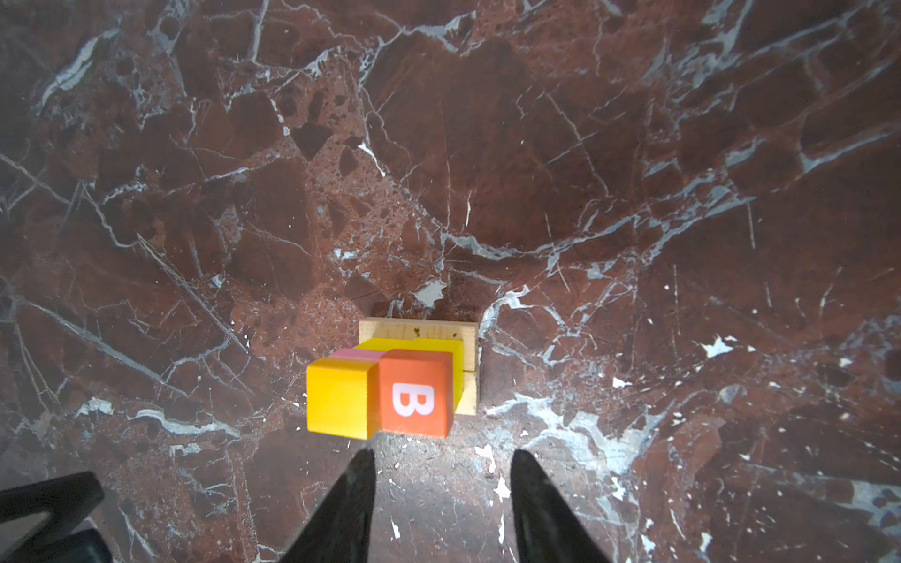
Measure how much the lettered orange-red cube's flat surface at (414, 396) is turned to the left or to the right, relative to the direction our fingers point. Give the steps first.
Normal (right, down, forward): x=-0.23, y=0.03, z=-0.97
Fingers: x=-0.04, y=-0.44, z=0.89
Result: 17 degrees to the left
